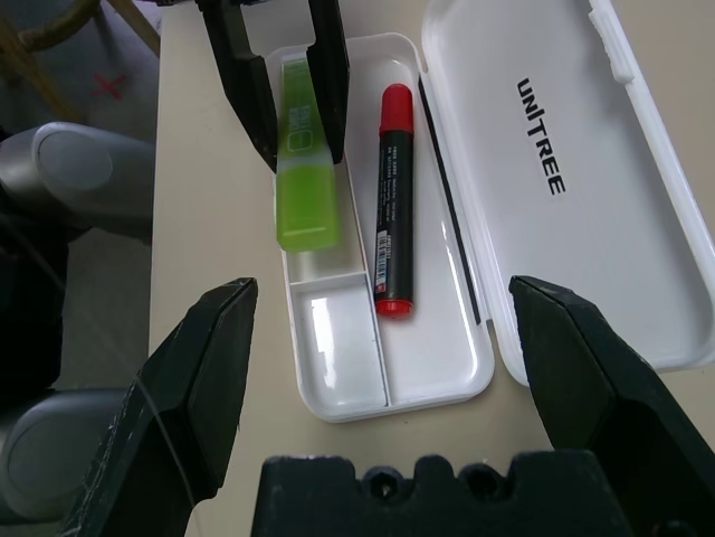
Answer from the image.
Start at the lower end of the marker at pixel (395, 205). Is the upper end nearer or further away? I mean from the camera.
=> Further away.
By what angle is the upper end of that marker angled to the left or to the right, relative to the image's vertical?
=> 1° right.
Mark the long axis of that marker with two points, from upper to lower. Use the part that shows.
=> (398, 84) and (392, 318)
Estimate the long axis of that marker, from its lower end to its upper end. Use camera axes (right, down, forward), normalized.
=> x=0.05, y=-0.96, z=0.29
